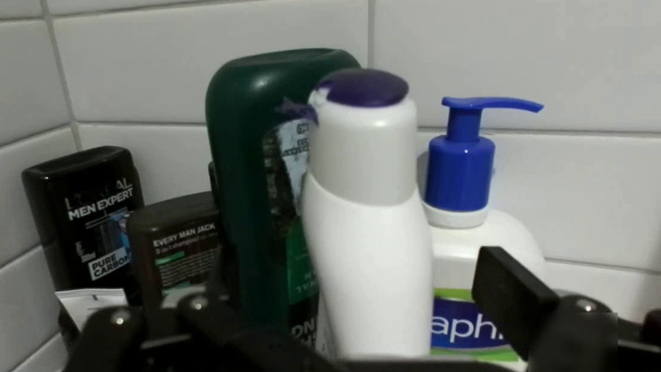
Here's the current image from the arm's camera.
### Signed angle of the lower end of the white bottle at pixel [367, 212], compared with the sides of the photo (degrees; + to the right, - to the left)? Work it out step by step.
Ends: lower [380, 358]; upper [355, 68]
Result: 5

